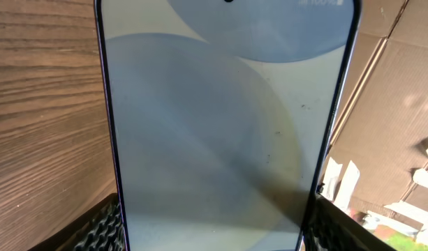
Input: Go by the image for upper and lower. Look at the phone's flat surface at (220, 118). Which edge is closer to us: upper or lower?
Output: Upper.
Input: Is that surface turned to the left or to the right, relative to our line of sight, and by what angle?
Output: 2 deg right.
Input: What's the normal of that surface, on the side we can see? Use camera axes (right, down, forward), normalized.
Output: x=0.00, y=0.34, z=-0.94
